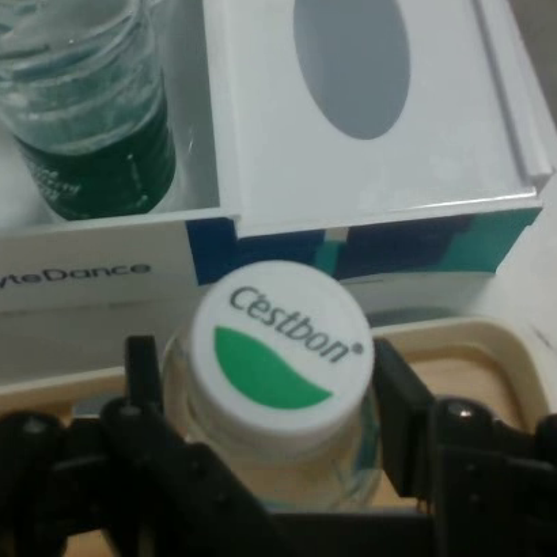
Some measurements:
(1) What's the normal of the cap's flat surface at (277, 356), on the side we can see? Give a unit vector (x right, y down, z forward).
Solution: [0.08, -0.54, -0.84]
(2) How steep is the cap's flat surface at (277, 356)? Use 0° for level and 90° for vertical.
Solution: 14°
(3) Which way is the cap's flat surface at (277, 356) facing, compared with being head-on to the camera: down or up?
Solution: up
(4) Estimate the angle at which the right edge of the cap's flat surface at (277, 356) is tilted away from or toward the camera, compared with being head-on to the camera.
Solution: 5° away
